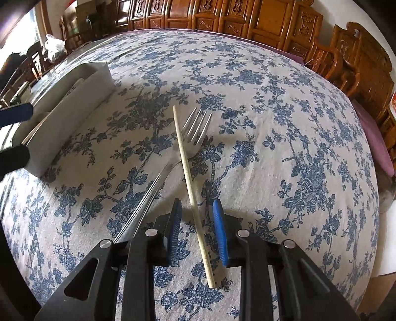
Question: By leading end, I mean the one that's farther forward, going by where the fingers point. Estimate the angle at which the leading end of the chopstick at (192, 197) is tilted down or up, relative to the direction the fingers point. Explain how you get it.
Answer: Ends: upper (173, 105); lower (213, 288)
Axis, lower to upper (right, down, forward): x=-0.22, y=-0.86, z=0.46
Fingers: x=-0.01, y=-0.22, z=0.98
Result: 49° up.

